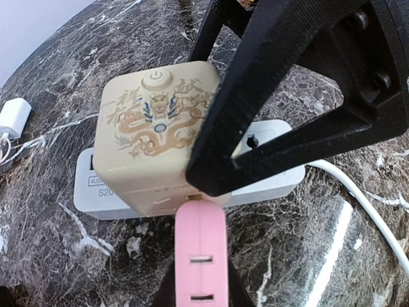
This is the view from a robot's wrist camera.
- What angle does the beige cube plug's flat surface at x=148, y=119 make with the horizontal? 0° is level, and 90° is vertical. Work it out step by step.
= Normal (right, down, forward): x=-0.05, y=-0.49, z=-0.87
Up: x=-0.06, y=-0.44, z=-0.90
Result: 4 degrees
